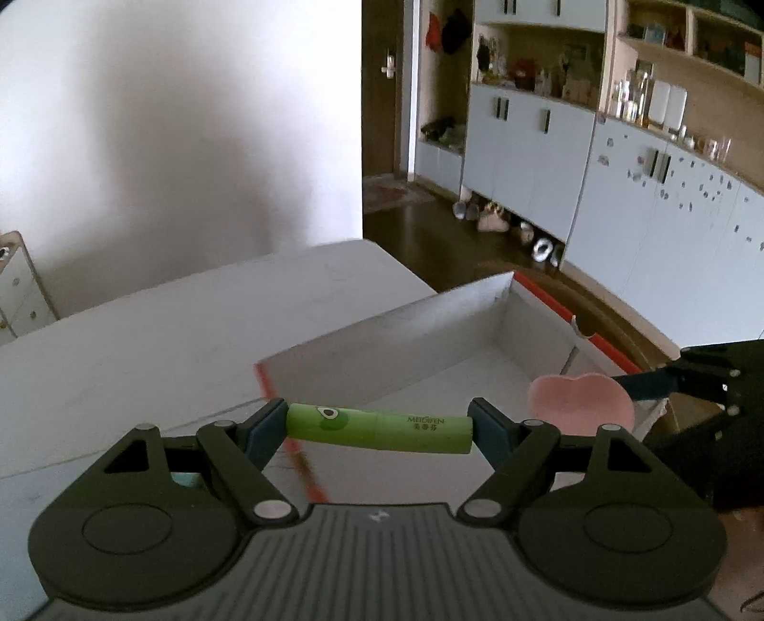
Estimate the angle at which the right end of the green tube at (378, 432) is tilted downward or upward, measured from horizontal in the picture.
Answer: Downward by 6 degrees
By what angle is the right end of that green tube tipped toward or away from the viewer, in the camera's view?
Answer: Toward the viewer by 2 degrees
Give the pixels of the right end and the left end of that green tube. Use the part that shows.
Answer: (472, 438) and (286, 420)
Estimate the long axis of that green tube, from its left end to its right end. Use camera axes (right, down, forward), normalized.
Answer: x=0.99, y=0.08, z=-0.06
